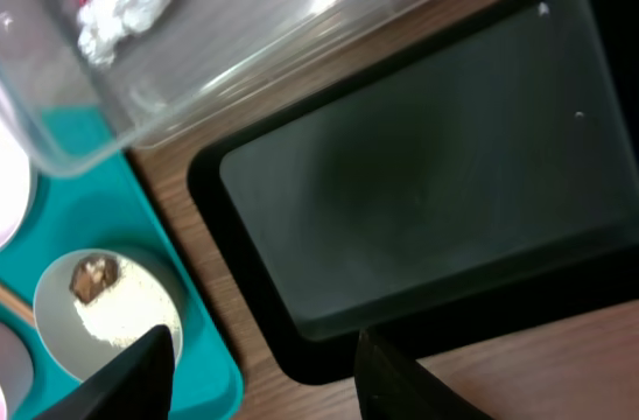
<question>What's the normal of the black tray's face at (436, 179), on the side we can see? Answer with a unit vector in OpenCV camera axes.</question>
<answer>x=-0.04, y=0.26, z=-0.97</answer>
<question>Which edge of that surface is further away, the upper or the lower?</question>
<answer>Lower.</answer>
